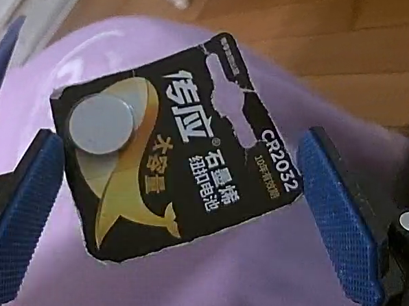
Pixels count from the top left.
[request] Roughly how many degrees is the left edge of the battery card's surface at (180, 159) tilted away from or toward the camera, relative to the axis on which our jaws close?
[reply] 2° away
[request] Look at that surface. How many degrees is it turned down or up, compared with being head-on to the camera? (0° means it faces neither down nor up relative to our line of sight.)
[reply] 11° up
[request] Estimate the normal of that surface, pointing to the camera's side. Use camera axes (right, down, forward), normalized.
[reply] x=0.03, y=-0.21, z=-0.98
